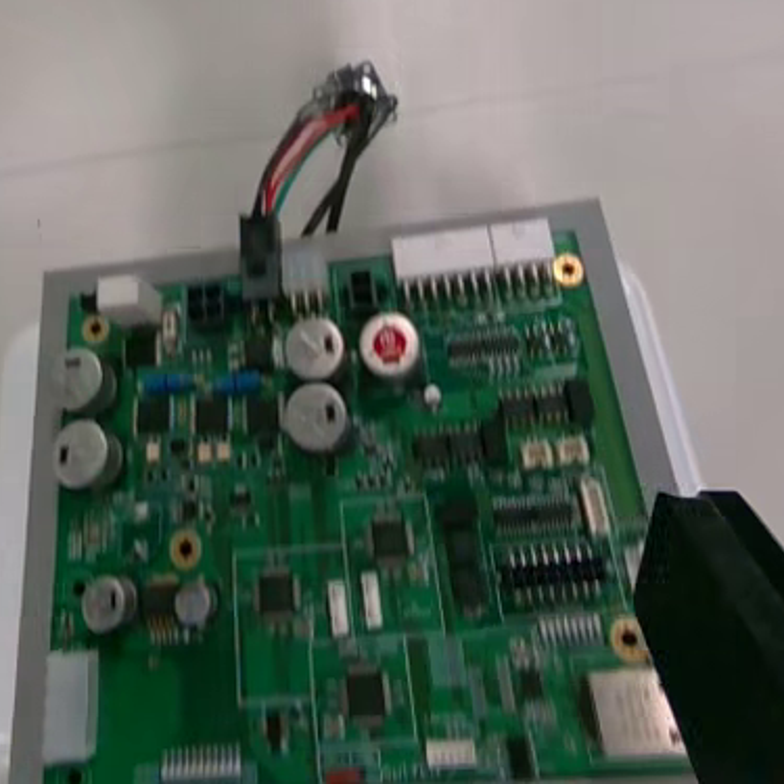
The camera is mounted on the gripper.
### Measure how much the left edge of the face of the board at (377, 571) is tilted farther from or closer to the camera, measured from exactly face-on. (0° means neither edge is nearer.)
Farther by 5°

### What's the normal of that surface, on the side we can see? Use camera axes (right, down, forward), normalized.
[-0.07, -0.16, -0.98]

